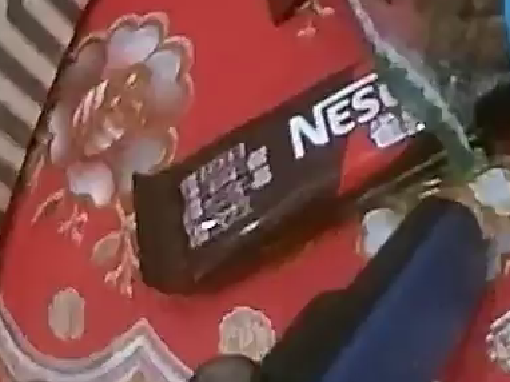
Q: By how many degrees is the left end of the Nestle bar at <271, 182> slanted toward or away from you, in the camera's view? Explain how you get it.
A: Ends: left <132, 263>; right <414, 102>
Axis, right to left (right, down, forward): x=-0.79, y=0.44, z=0.43
Result: away from me by 26°
